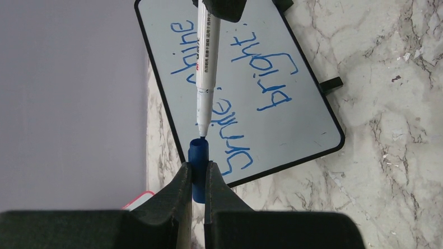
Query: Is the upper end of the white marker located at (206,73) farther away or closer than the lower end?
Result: closer
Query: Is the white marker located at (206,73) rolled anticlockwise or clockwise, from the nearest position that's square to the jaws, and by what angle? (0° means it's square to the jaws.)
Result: clockwise by 4°
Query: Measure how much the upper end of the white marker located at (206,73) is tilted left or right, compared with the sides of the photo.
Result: right by 4°
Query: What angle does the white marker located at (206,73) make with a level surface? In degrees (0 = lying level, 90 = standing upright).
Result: 17°
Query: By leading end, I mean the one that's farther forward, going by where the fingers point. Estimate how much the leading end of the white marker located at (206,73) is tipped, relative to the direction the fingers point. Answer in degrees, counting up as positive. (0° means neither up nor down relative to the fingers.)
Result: 74
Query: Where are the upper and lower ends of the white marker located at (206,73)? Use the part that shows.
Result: (211,0) and (202,136)
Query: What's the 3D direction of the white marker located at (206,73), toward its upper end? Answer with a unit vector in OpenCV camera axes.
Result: x=0.09, y=-0.85, z=-0.51
